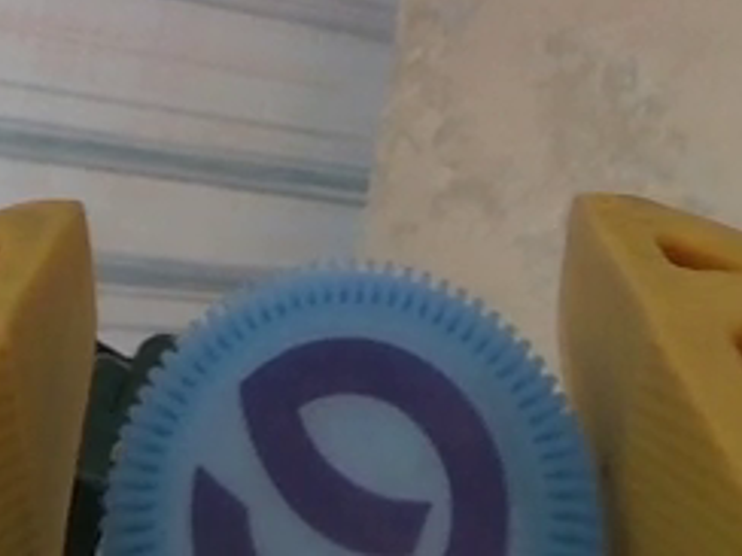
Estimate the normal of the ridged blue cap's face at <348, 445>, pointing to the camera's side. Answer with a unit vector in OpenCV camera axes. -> (0.12, -0.08, -0.99)
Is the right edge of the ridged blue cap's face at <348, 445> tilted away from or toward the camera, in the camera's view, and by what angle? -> 6 degrees away from the camera
